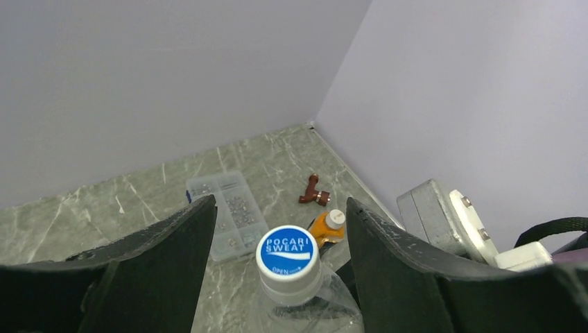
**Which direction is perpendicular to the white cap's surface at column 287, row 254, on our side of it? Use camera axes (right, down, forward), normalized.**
(-0.11, -0.68, -0.73)

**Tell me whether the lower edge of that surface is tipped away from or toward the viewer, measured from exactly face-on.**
Toward

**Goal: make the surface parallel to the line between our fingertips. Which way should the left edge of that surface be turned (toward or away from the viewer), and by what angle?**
Turn it toward the viewer by 7°

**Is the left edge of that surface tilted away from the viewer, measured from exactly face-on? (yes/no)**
Yes

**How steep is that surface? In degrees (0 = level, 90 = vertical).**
25°

